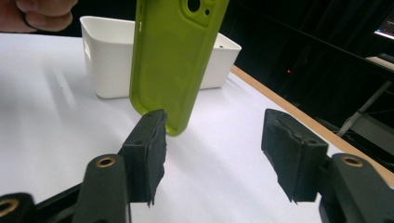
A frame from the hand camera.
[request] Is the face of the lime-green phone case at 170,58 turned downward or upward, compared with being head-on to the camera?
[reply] downward
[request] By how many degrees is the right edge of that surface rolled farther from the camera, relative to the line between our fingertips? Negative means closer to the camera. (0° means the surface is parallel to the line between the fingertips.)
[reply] -38
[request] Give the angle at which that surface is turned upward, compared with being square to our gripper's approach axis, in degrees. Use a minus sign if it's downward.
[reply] -6
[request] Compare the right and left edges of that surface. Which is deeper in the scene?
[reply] the left edge
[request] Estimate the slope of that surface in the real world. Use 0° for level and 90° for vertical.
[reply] 89°
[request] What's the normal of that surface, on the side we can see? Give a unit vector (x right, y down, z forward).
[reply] x=-0.61, y=0.31, z=-0.73
